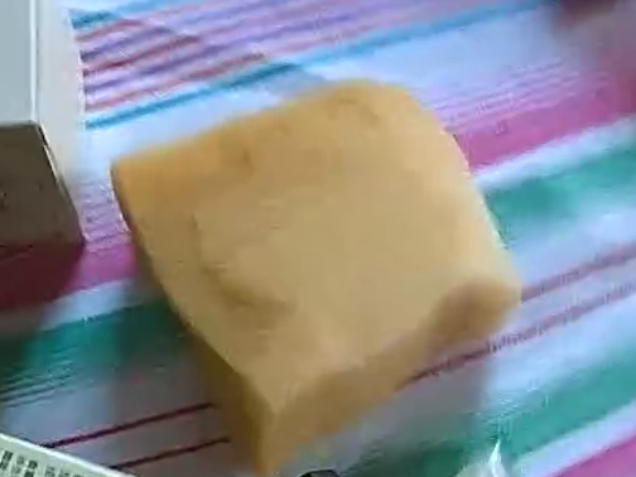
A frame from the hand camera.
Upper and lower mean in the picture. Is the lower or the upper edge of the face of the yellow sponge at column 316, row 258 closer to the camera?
The lower edge.
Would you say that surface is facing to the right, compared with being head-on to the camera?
Yes.
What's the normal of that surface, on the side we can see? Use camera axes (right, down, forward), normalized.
x=0.15, y=-0.51, z=-0.84
